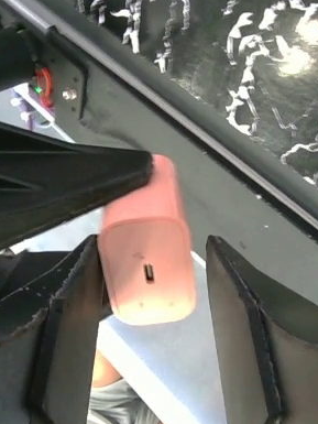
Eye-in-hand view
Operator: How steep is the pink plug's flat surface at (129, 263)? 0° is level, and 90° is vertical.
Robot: 45°
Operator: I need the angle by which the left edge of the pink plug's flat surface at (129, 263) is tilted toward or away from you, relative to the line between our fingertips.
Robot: 1° toward me
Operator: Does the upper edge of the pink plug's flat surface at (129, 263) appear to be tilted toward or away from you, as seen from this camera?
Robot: toward me
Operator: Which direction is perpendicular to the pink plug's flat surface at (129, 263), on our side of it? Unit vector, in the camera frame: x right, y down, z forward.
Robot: [0.02, 0.49, -0.87]
